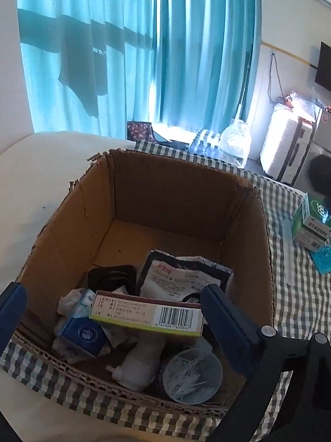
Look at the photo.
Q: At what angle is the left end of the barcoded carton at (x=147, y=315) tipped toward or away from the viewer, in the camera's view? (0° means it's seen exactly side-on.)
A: away by 9 degrees
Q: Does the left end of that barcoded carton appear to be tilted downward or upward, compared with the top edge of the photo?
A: up
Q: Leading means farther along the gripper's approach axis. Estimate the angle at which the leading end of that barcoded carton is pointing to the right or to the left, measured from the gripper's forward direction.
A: left by 69 degrees
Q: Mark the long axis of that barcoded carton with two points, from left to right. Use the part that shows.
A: (x=91, y=305) and (x=203, y=321)
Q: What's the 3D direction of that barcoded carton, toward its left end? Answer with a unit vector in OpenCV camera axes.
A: (-0.99, -0.05, 0.11)
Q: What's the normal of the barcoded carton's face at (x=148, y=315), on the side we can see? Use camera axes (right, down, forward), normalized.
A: (-0.06, -0.59, -0.80)
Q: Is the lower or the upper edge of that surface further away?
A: upper
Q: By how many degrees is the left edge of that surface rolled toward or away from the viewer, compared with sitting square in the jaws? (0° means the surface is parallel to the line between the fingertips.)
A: away by 15 degrees
